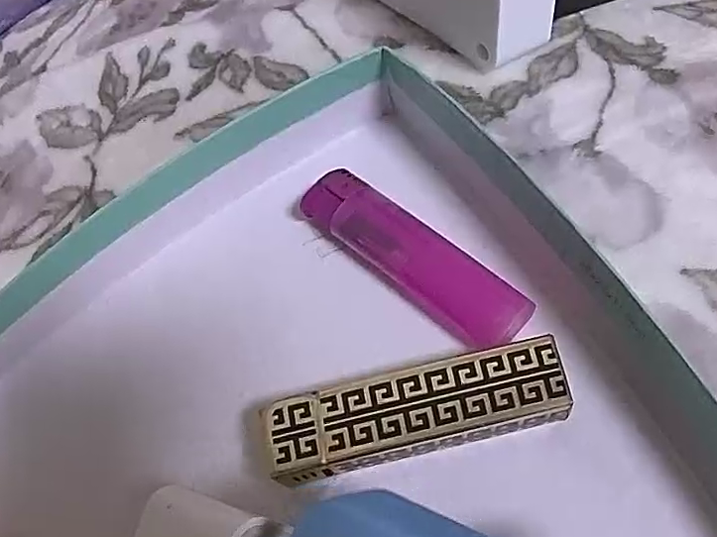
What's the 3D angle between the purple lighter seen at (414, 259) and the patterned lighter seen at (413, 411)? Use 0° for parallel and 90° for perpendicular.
57 deg.
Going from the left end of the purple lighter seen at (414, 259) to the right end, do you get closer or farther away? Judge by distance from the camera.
Closer.
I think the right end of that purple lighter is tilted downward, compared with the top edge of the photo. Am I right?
Yes.
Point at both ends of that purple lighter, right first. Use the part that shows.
(516, 338) and (311, 182)
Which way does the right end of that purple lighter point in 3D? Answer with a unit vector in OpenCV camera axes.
x=0.70, y=0.56, z=-0.45
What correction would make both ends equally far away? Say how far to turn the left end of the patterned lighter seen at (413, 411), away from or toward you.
Turn it toward me by 2 deg.
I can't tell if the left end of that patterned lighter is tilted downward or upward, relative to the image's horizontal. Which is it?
Down.
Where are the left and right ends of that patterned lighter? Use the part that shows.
(260, 454) and (566, 369)
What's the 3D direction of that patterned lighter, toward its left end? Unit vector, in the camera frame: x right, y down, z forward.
x=-0.96, y=0.27, z=0.06
